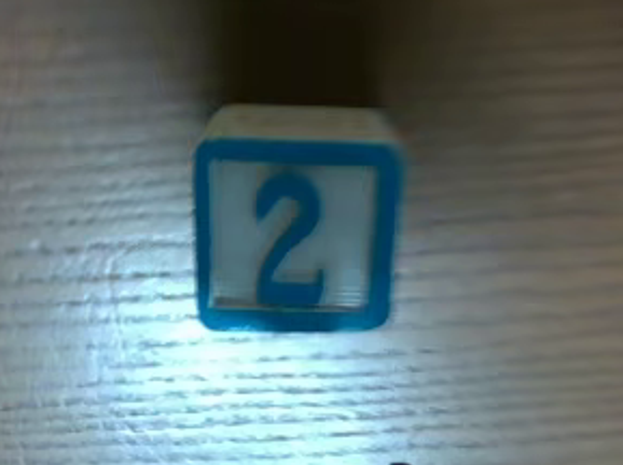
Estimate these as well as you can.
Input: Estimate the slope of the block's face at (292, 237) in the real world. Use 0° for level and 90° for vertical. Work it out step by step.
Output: Normal (right, down, forward): (0.01, 0.26, -0.97)
Up: (0.02, 0.31, -0.95)
Result: 3 degrees
